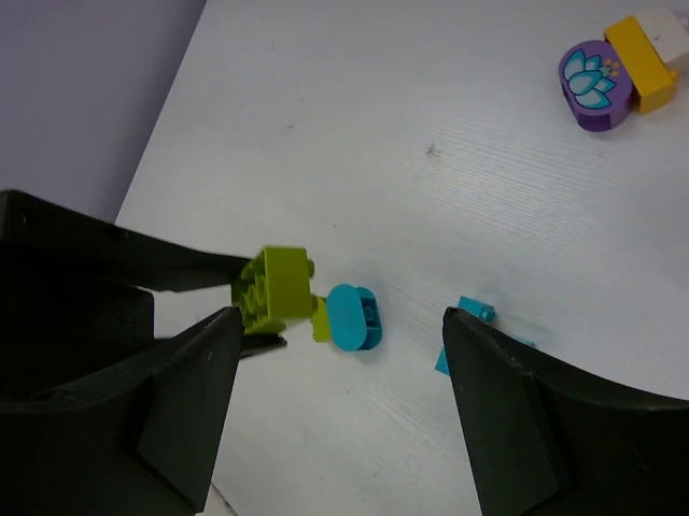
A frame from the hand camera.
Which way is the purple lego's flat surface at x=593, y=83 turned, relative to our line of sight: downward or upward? Up
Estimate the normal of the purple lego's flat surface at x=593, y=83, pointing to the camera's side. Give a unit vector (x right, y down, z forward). (-0.55, -0.14, -0.83)
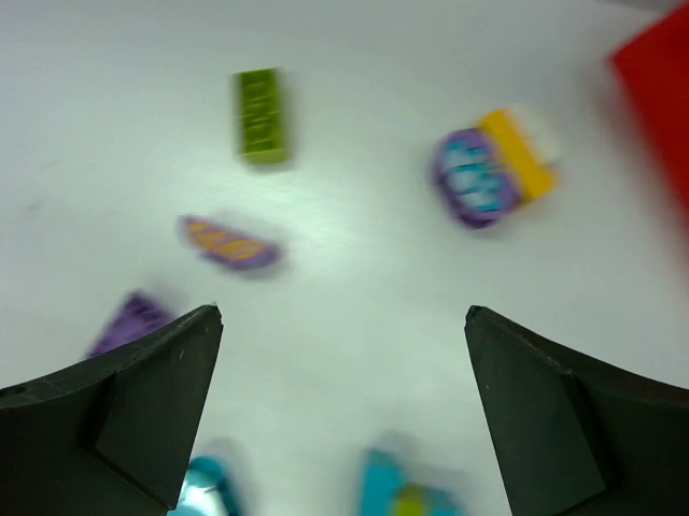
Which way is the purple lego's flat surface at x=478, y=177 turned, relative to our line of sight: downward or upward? Up
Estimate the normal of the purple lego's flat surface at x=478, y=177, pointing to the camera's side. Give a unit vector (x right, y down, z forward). (-0.05, -0.14, -0.99)
